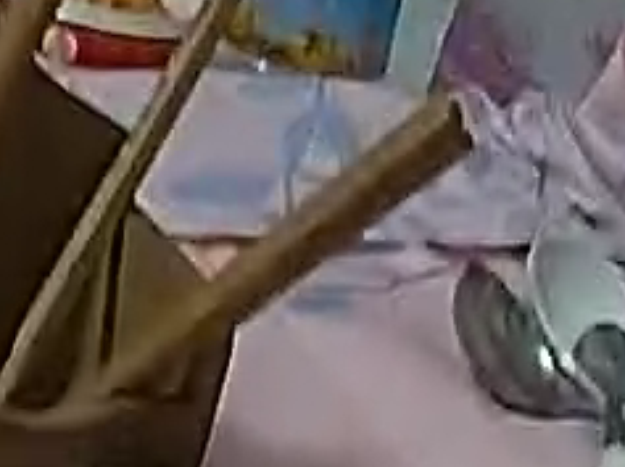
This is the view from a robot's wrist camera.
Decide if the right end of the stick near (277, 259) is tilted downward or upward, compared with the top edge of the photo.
Up.
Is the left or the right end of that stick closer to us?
Right.
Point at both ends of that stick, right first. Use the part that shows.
(467, 114) and (85, 405)
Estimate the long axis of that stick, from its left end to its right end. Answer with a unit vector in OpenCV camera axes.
[0.74, -0.56, -0.36]
